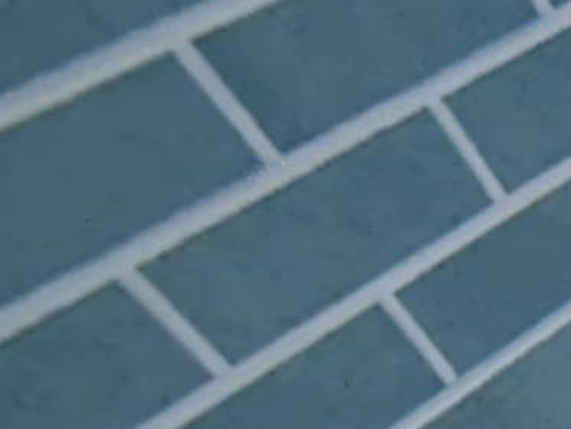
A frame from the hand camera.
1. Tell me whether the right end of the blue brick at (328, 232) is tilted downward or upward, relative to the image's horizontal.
Upward.
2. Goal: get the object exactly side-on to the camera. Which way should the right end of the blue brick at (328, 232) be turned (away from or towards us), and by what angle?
Turn it 14 deg towards us.
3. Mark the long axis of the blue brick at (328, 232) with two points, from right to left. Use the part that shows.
(460, 152) and (185, 318)
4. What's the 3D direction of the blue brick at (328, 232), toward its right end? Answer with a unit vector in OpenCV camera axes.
[0.77, -0.59, 0.23]
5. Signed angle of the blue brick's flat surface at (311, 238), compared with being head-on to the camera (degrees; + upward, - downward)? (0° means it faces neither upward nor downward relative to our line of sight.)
-1
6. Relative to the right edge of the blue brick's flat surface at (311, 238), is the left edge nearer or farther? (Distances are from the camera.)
Nearer.
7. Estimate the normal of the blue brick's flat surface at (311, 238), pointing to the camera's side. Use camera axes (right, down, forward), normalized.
[0.29, 0.01, -0.96]
